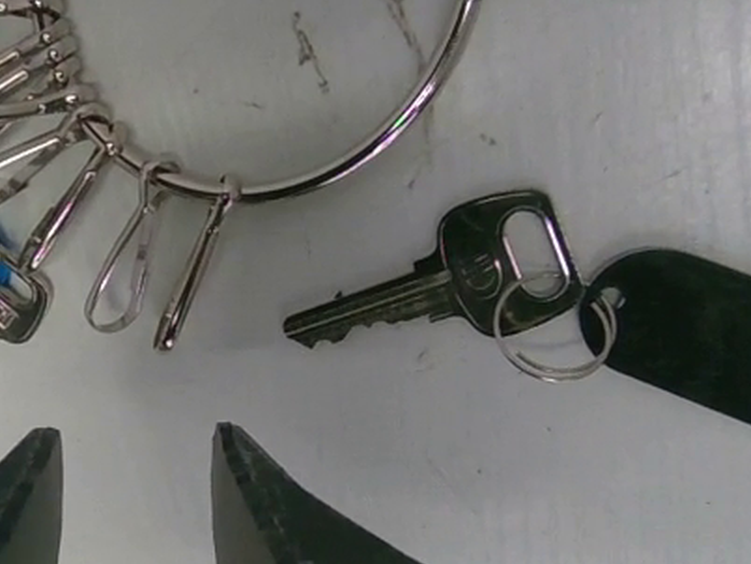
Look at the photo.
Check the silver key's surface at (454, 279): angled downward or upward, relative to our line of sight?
down
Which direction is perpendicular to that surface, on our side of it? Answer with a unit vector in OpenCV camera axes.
[-0.19, 0.21, -0.96]
